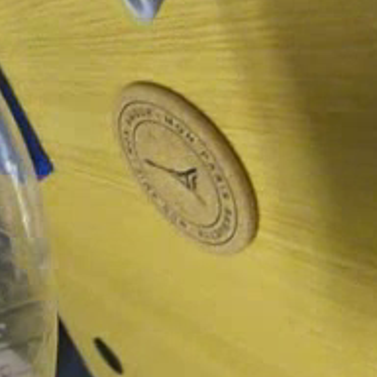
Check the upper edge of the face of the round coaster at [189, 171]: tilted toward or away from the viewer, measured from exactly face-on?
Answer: Toward the viewer
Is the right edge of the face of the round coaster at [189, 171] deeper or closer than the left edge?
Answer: Closer
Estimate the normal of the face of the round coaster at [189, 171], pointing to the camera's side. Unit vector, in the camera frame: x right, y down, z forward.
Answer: x=-0.70, y=0.56, z=-0.45
